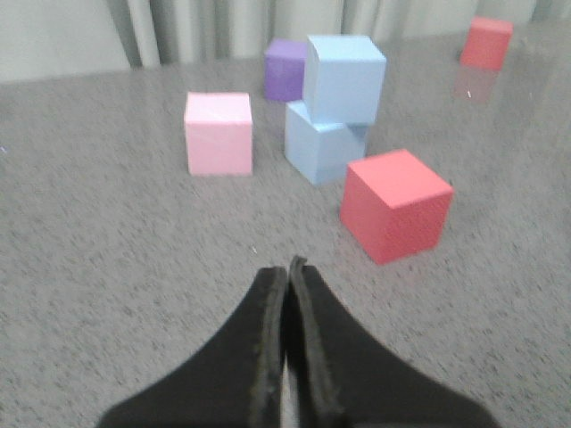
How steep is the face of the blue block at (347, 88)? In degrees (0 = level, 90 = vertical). 89°
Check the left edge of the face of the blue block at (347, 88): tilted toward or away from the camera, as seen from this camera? toward the camera
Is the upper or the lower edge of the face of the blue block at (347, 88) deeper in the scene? the lower edge
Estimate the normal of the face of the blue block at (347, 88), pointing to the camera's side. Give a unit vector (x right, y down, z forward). [0.12, 0.63, -0.77]
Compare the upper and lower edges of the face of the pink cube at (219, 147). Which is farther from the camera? the lower edge
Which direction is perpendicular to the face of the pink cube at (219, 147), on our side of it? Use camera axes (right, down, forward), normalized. [0.08, 0.65, -0.76]
